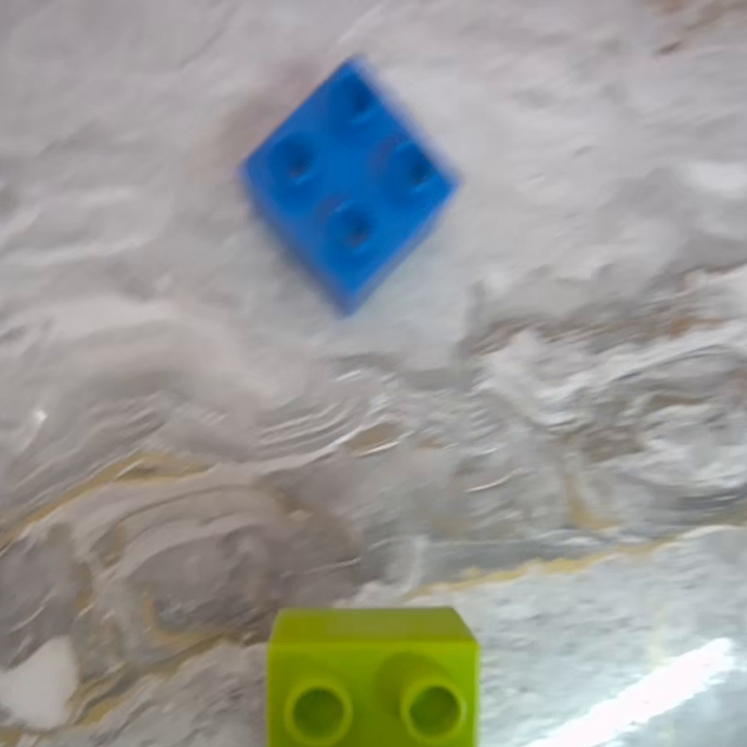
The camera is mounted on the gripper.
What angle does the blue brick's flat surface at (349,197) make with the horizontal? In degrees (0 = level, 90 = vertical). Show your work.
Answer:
Normal (right, down, forward): x=-0.06, y=-0.17, z=-0.98
Up: x=0.11, y=-0.15, z=-0.98
Result: 10°
